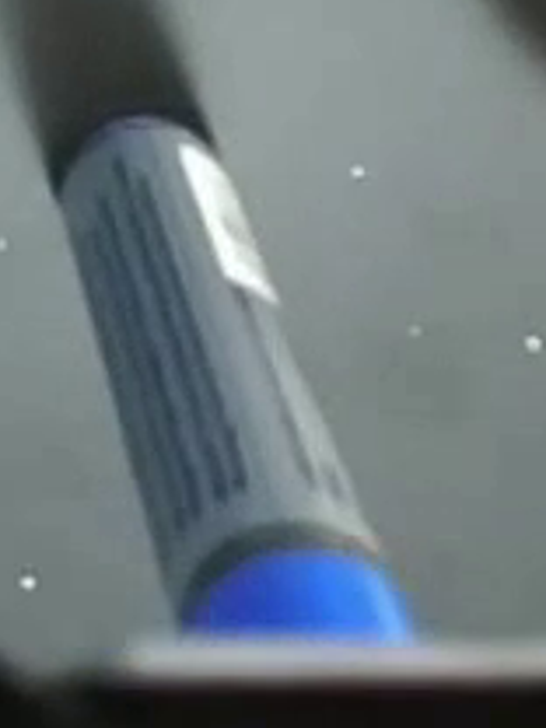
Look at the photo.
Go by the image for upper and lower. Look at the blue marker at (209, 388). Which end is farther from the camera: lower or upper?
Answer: The upper end.
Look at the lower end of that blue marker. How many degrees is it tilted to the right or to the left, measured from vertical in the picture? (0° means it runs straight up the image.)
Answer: 20 degrees to the right.
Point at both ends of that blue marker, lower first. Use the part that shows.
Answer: (313, 671) and (112, 122)
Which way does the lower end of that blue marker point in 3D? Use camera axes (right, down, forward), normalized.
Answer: [0.19, 0.48, -0.85]
